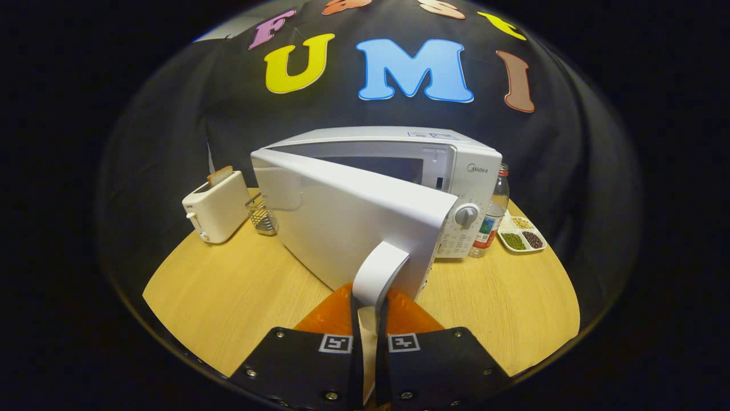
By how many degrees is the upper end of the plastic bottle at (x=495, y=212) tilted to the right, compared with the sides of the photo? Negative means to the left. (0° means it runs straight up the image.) 19
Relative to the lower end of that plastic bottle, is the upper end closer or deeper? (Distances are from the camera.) closer
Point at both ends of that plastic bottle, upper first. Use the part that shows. (x=507, y=164) and (x=475, y=258)
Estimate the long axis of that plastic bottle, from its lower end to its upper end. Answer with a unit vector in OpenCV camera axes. [0.00, -0.91, -0.42]
